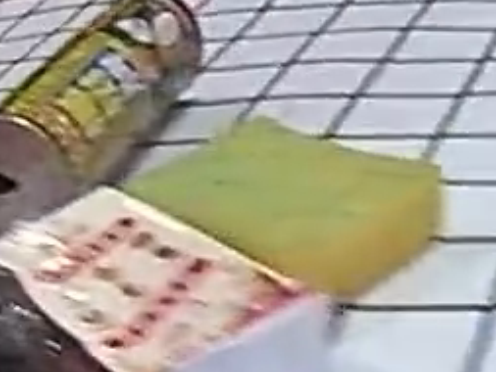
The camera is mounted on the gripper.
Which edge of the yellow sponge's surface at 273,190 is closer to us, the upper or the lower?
lower
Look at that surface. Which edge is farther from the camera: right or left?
left
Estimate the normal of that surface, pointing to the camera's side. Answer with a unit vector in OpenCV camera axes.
x=-0.19, y=-0.88, z=-0.43
